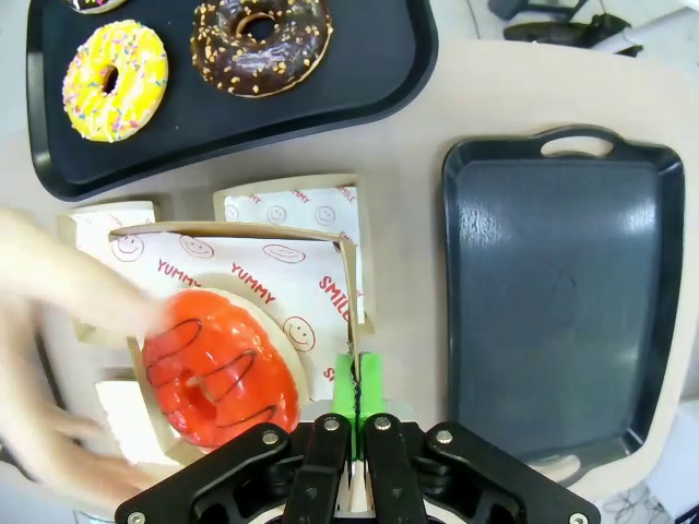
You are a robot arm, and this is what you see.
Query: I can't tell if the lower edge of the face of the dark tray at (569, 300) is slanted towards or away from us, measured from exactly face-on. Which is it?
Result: Away from us.
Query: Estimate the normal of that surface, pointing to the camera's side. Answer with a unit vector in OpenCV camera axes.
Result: x=-0.02, y=0.20, z=-0.98
